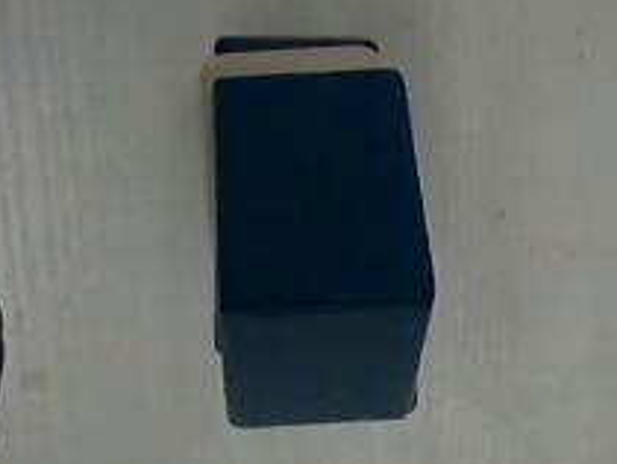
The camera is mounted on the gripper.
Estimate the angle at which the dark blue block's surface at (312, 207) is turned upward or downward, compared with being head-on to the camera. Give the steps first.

Normal (right, down, forward): (0.06, -0.36, -0.93)
Result: Up by 23 degrees

